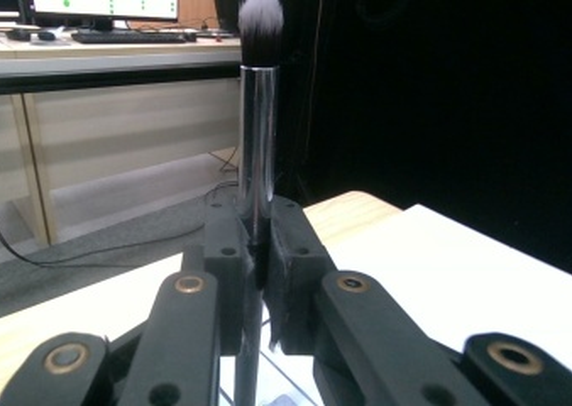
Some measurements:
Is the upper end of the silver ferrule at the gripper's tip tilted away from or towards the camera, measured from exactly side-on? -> towards
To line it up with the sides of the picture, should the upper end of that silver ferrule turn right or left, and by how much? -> turn it 2° left
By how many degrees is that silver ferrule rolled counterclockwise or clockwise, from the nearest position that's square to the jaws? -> 0°
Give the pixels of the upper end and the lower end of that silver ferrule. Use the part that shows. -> (260, 66) and (255, 244)
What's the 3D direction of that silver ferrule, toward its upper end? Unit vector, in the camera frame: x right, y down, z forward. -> [0.06, -0.94, -0.32]
